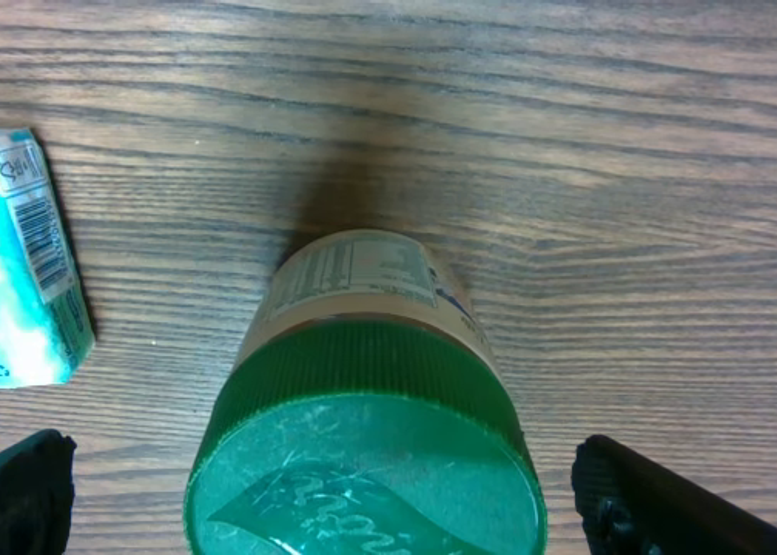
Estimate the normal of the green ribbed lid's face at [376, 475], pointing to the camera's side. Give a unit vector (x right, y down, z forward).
(0.04, 0.18, -0.98)
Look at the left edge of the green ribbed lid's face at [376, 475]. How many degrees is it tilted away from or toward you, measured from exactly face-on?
toward me by 1 deg
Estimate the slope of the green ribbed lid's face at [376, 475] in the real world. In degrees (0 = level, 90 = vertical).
13 deg
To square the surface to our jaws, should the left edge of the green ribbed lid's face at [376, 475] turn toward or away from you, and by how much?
turn it toward me by 3 deg
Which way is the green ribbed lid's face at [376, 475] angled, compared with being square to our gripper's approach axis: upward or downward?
upward
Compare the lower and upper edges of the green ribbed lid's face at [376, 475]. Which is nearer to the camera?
the upper edge
